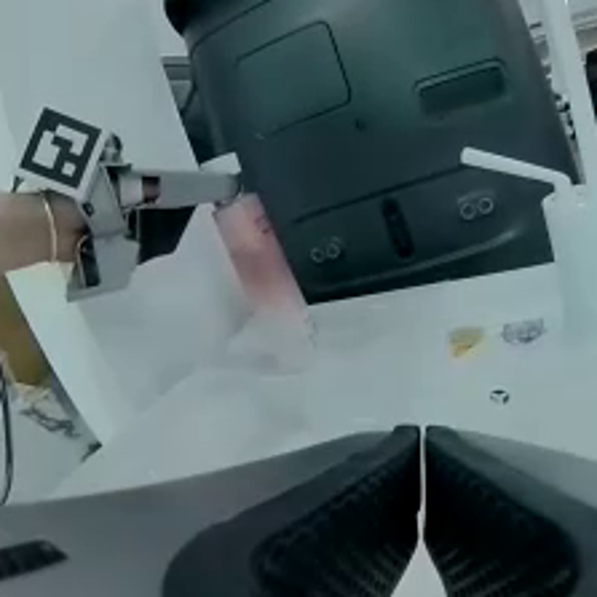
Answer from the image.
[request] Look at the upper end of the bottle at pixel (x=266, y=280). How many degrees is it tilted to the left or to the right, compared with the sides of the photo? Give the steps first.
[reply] Ends: upper (x=234, y=195); lower (x=301, y=363)
Result: 22° left
